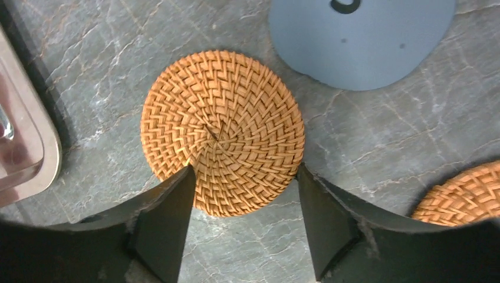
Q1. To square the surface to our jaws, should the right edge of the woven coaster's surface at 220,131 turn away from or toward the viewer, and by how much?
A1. turn it 8° away from the viewer

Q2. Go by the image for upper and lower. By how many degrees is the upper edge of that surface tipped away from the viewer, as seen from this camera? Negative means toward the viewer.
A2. -5

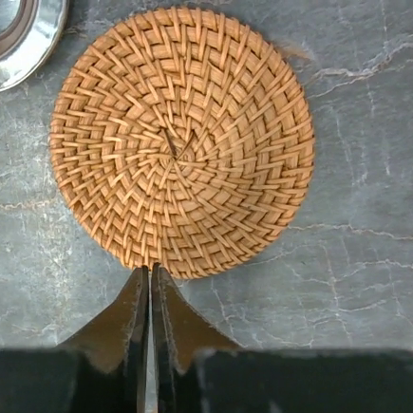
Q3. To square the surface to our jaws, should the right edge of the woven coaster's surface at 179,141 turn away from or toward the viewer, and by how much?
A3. turn it 7° away from the viewer

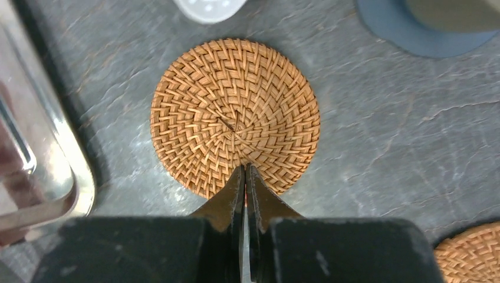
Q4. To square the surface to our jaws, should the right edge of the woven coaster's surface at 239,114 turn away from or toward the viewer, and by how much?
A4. turn it 2° away from the viewer

